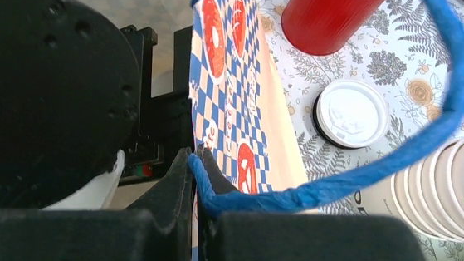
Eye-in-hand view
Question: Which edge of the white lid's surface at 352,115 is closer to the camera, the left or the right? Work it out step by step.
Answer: Normal (right, down, forward): (0.11, -0.27, -0.96)
Result: Left

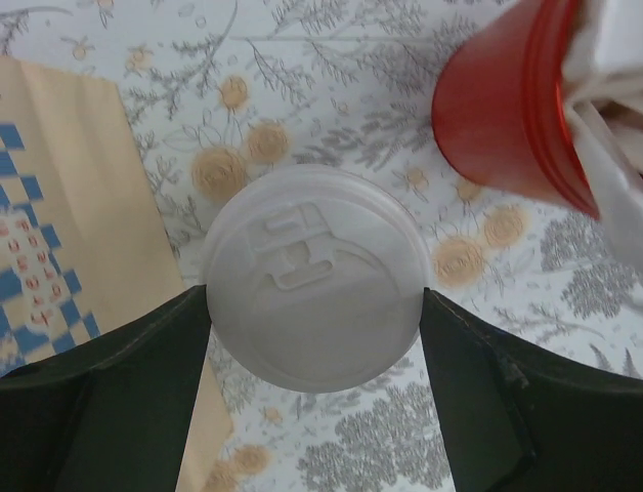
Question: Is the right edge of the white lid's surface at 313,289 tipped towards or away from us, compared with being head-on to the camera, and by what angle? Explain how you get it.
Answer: Normal (right, down, forward): (0.00, 0.28, -0.96)
Result: 1° towards

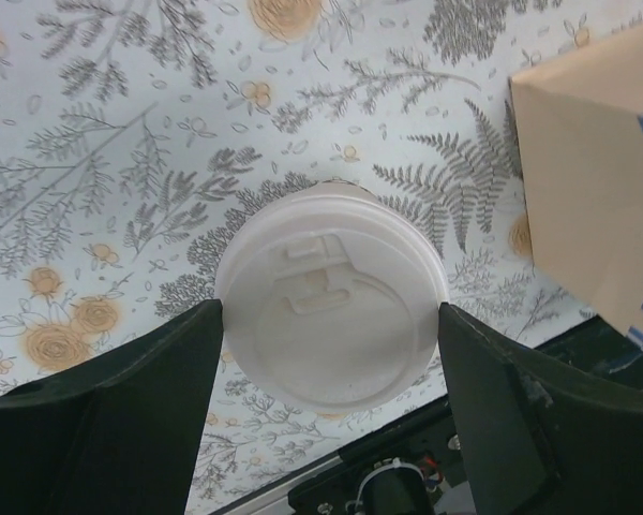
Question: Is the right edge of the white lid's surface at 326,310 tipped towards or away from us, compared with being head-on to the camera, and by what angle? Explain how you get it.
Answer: Normal (right, down, forward): (0.01, 0.40, -0.91)
Result: 1° away

